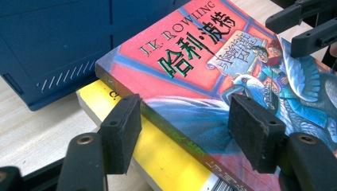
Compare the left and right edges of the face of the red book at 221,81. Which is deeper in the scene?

right

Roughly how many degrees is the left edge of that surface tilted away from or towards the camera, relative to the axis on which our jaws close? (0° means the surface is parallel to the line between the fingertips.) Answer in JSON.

{"direction": "towards", "degrees": 13}

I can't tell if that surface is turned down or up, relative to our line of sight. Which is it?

up

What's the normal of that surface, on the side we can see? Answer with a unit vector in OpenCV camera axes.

x=0.23, y=-0.46, z=-0.86

